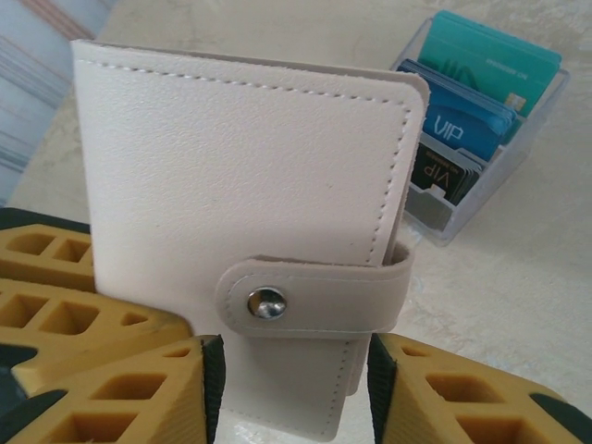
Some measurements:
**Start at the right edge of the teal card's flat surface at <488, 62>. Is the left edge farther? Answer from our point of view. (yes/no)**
yes

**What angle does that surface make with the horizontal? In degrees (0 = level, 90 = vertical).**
43°

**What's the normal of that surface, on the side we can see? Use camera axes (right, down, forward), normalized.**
(-0.72, 0.30, -0.62)

